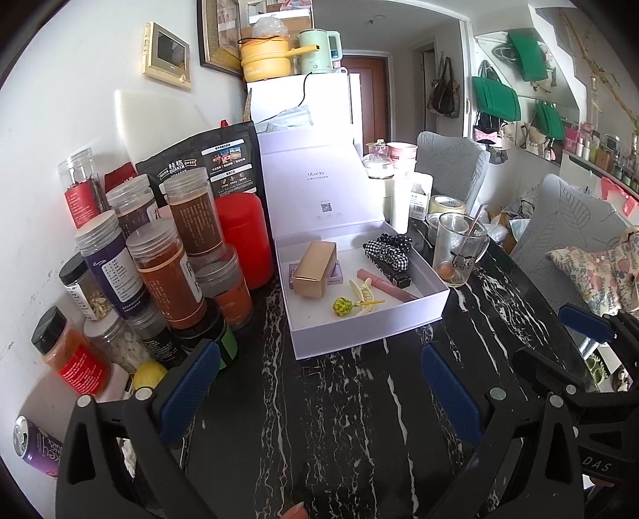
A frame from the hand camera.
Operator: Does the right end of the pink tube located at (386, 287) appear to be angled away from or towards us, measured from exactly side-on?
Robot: Towards.
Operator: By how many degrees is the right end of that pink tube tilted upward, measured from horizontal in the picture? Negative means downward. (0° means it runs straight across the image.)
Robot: -30
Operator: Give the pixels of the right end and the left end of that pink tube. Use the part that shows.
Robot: (415, 303) and (357, 270)
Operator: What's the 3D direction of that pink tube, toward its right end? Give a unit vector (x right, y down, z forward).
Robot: [0.68, 0.41, -0.61]
